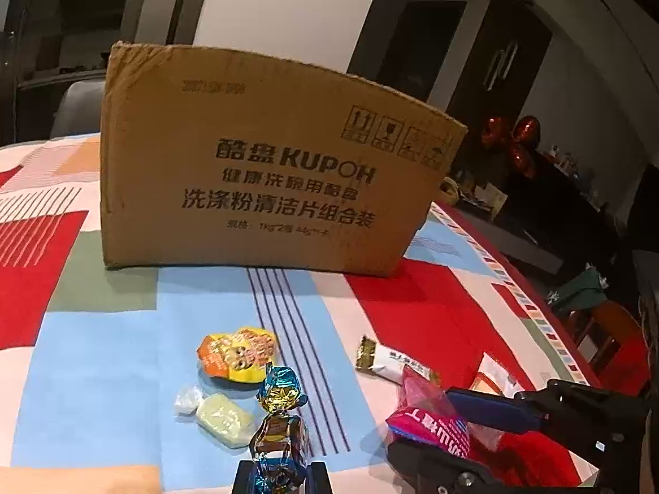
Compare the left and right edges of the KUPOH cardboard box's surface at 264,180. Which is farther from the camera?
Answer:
The right edge
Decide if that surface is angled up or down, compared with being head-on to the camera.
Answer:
Down
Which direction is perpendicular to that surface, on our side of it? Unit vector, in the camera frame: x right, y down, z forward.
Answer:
[0.32, 0.57, -0.76]
